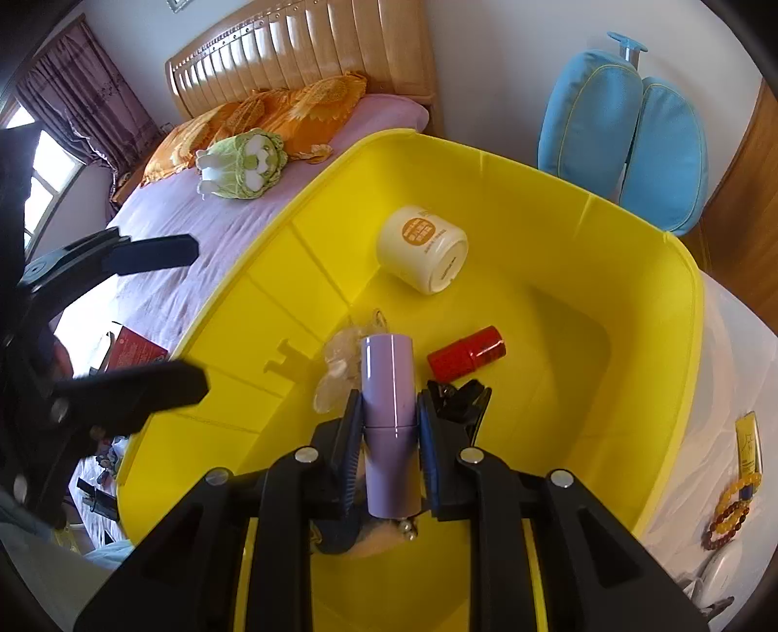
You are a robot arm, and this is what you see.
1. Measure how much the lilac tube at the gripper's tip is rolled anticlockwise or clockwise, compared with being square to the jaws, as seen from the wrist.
Anticlockwise by 3 deg
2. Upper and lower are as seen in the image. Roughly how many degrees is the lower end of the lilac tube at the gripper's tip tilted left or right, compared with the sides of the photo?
Right by 3 deg
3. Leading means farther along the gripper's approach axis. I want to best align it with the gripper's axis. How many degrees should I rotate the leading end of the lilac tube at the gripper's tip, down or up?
Turn it down by 62 deg
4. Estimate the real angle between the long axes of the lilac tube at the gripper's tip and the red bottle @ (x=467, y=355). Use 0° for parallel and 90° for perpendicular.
70 deg
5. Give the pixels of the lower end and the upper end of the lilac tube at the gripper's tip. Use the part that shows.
(x=395, y=520) and (x=386, y=333)
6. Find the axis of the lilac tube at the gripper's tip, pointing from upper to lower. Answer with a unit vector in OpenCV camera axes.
x=0.05, y=0.97, z=-0.25
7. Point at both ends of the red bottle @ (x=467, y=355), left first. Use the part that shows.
(x=431, y=371) and (x=502, y=338)
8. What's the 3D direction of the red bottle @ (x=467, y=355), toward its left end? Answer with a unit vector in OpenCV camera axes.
x=-0.91, y=0.41, z=0.05
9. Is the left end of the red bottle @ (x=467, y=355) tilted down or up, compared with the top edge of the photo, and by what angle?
Down by 25 deg
